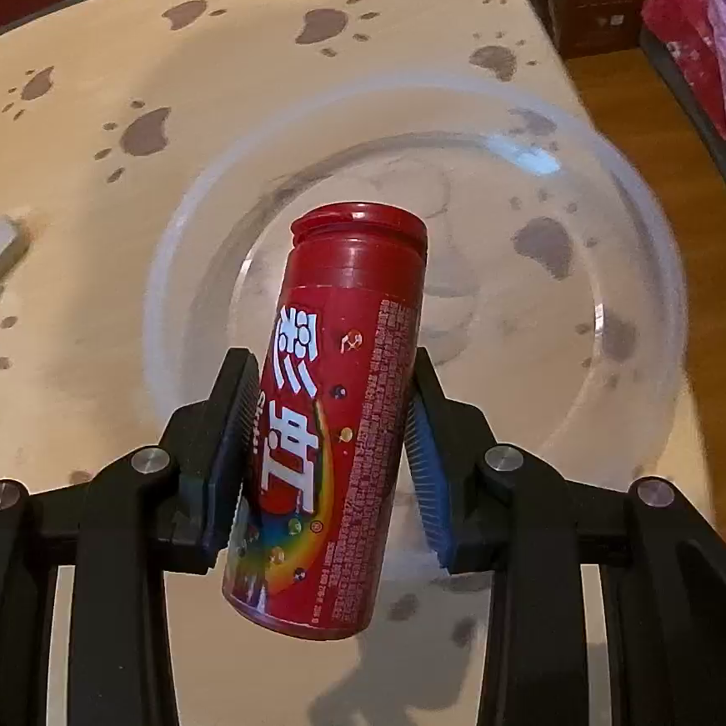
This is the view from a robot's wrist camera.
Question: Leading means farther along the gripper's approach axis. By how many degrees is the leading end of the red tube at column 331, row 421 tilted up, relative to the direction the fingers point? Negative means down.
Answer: 54

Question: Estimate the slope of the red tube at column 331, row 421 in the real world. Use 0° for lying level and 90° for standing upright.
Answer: 9°.

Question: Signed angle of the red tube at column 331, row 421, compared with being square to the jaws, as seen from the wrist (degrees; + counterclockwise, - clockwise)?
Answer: -13

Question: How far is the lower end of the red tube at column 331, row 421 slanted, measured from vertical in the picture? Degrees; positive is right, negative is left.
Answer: -11

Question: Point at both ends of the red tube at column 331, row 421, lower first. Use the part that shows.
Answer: column 288, row 635 and column 370, row 202

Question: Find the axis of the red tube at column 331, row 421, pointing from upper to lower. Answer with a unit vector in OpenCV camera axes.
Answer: [-0.17, 0.98, -0.12]

